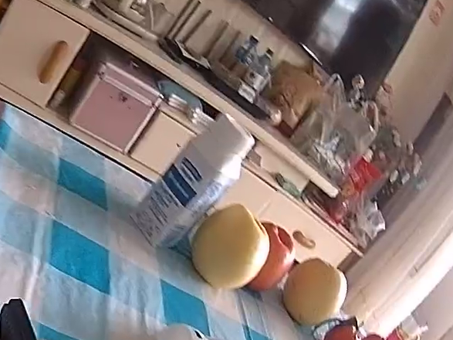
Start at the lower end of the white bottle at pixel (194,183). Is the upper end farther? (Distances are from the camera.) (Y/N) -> N
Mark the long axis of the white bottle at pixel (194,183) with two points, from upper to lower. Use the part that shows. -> (240,125) and (145,239)
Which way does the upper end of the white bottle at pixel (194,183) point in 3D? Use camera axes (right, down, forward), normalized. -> x=0.66, y=-0.73, z=-0.16
